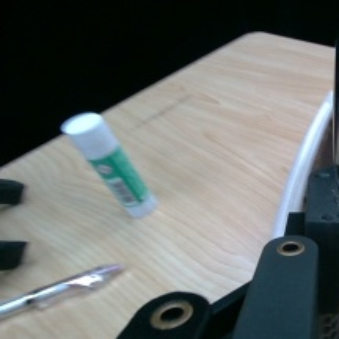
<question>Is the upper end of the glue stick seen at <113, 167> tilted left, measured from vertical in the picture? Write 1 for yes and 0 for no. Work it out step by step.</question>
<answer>Ends: upper <77, 115>; lower <146, 214>
Result: 1</answer>
